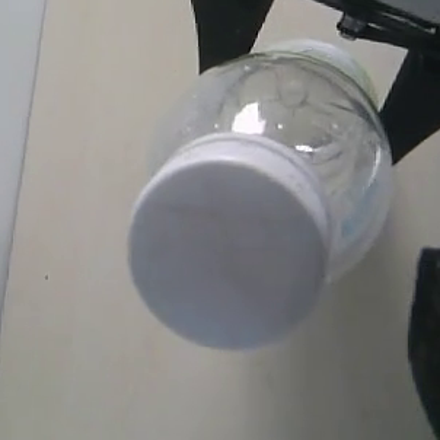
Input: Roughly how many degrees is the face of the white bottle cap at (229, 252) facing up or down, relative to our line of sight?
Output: down by 21 deg
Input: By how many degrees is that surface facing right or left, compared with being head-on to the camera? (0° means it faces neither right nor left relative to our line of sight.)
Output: left by 12 deg
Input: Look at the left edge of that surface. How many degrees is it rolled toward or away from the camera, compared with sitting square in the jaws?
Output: away from the camera by 14 deg
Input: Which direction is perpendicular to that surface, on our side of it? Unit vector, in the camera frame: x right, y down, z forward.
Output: x=-0.20, y=0.30, z=-0.93
